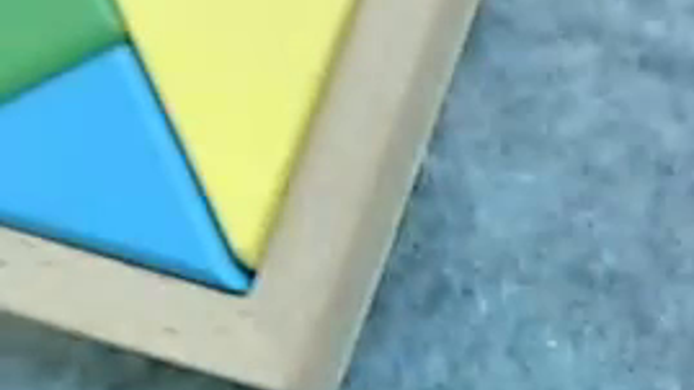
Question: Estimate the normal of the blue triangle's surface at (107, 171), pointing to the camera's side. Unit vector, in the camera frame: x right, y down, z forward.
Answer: [-0.39, -0.31, -0.87]

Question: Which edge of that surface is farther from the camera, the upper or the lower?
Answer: The upper edge

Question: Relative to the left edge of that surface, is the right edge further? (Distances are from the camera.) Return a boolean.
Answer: False

